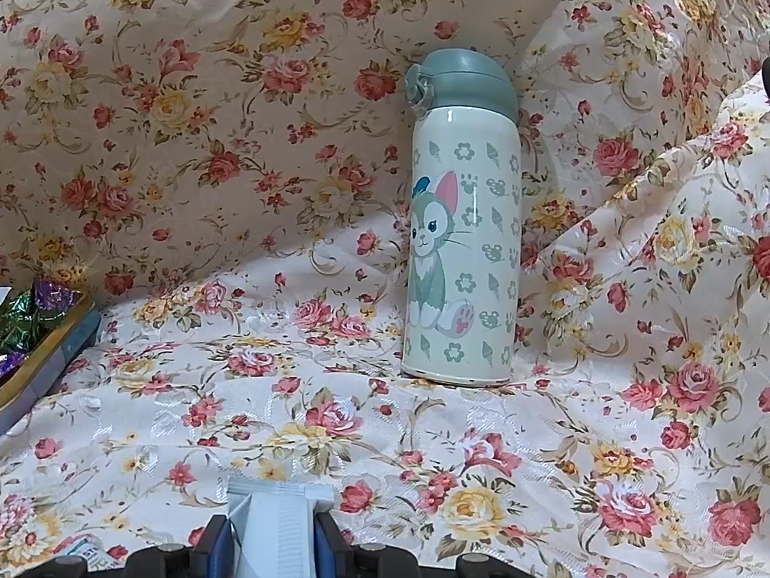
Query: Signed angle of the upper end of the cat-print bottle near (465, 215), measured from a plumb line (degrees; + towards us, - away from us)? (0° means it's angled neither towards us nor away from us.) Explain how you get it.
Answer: Ends: upper (459, 49); lower (454, 383)
Axis, lower to upper (right, down, forward): x=0.06, y=-1.00, z=0.00
Up: x=0.01, y=-0.93, z=-0.36
Result: -22
